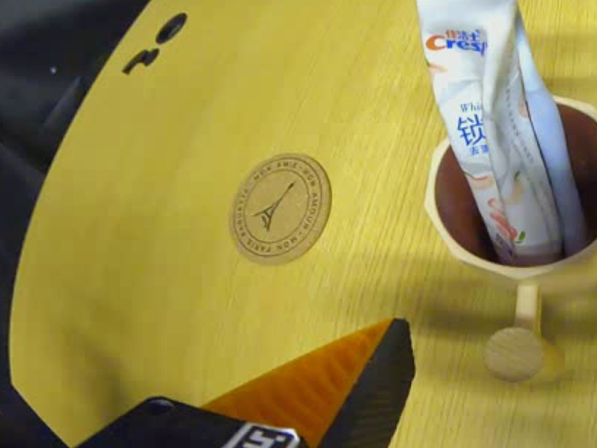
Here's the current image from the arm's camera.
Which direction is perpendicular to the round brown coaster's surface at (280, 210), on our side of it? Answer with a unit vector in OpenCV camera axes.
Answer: (-0.58, -0.29, -0.76)
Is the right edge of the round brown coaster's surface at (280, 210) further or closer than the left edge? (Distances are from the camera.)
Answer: closer
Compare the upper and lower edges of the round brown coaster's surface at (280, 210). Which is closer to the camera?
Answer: lower
